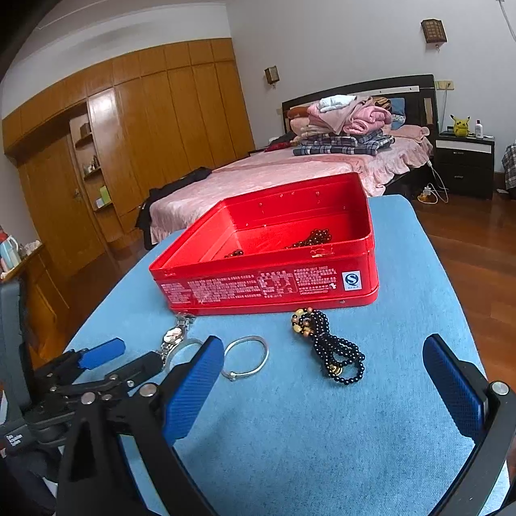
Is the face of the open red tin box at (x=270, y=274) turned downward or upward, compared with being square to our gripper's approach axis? down
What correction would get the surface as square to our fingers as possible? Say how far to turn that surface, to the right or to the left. turn it 4 degrees right
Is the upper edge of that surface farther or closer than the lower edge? closer
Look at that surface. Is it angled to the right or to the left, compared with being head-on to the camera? left
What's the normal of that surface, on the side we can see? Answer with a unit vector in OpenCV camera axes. x=-0.29, y=0.54, z=-0.79
